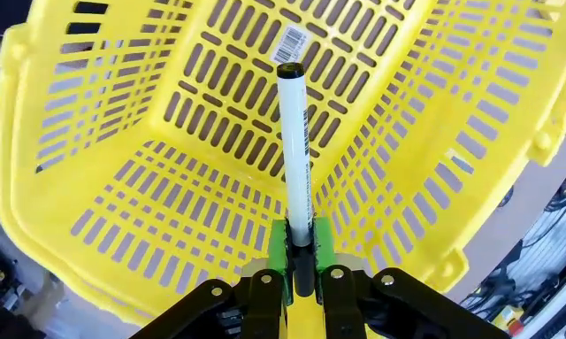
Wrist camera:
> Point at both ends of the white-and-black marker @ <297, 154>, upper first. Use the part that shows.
<290, 62> and <303, 246>
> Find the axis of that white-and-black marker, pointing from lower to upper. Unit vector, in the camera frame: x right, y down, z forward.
(-0.09, -0.80, -0.59)
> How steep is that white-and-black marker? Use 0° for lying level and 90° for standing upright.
10 degrees
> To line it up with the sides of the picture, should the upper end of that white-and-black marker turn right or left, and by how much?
Turn it right by 4 degrees
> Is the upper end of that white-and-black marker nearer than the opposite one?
Yep
